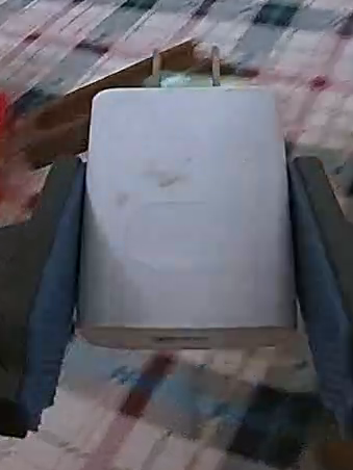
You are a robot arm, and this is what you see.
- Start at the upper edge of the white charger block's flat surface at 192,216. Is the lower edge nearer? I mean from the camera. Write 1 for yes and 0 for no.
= 1
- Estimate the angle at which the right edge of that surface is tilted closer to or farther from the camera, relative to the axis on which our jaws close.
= 4 degrees closer
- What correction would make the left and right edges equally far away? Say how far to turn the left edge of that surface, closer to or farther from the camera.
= turn it 3 degrees closer to the camera
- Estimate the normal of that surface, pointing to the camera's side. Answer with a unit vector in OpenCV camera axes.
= [-0.07, -0.35, -0.93]
